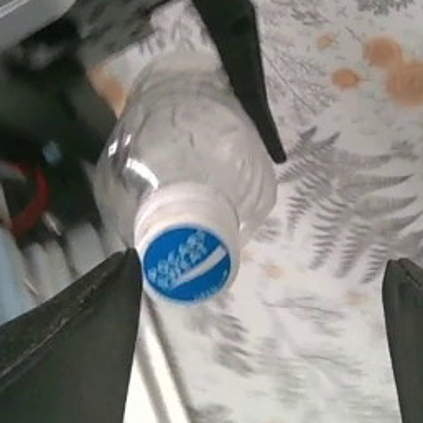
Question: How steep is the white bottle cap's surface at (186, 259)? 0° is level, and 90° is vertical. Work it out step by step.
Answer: Normal (right, down, forward): [0.07, 0.33, -0.94]
Up: [-0.28, -0.44, -0.85]
Result: 50°

